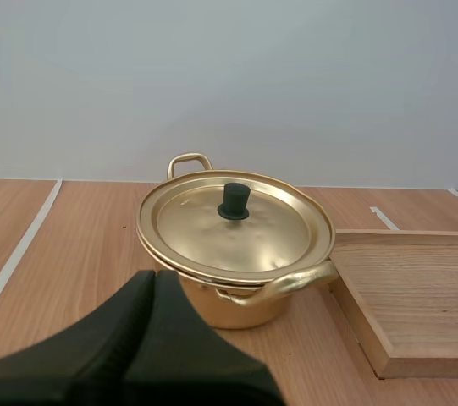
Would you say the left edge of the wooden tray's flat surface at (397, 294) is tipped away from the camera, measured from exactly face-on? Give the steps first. Normal (right, down, forward): (0.11, -0.86, -0.50)
Result: No.
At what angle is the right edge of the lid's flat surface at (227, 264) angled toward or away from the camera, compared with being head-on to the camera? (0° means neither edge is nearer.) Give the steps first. Normal (right, down, forward): (0.08, -0.87, -0.49)
Result: 8° away.
